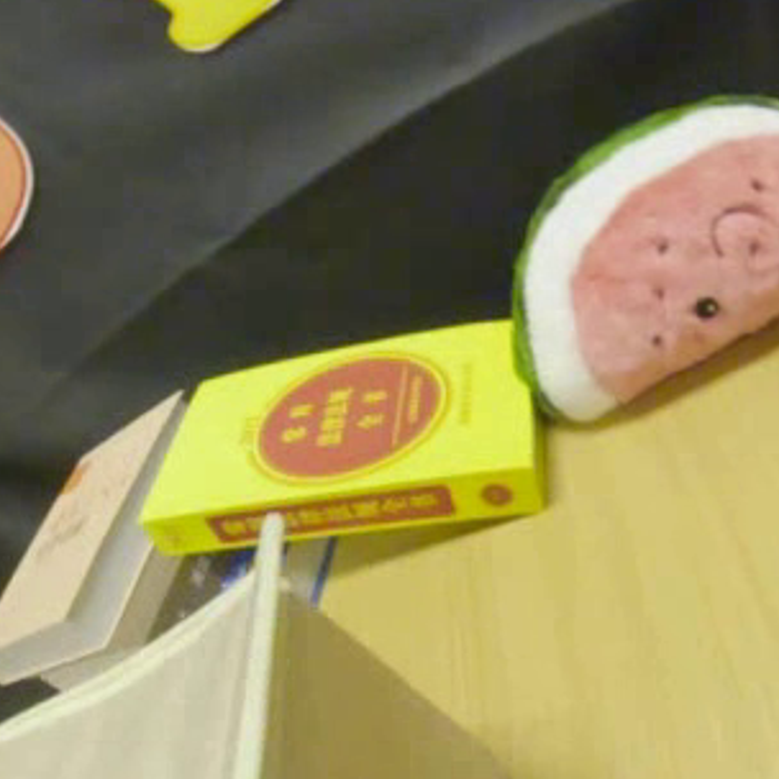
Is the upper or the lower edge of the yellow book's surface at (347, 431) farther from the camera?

upper

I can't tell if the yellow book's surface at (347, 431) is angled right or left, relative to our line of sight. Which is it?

left

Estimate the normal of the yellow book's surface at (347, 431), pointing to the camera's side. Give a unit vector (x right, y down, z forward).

(-0.33, -0.72, -0.61)

